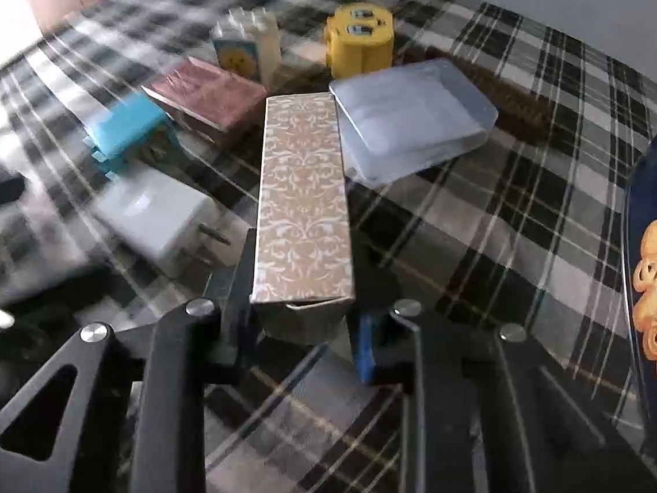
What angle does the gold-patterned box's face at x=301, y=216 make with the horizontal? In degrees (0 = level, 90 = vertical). 5°
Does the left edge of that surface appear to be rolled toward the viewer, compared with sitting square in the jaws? No
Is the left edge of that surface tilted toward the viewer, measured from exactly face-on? No
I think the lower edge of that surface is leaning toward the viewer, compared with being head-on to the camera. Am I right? Yes
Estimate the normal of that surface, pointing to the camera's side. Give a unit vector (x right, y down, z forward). [-0.09, -0.44, -0.89]
